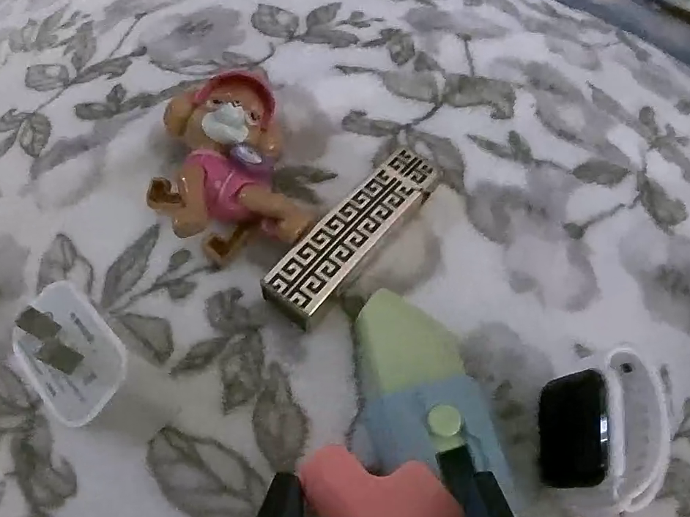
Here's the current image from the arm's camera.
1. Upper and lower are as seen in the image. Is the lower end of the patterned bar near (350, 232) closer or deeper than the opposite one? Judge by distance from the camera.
closer
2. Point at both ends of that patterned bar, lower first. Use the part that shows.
(279, 310) and (424, 157)
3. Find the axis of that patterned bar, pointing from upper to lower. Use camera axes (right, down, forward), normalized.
[-0.60, 0.67, -0.43]
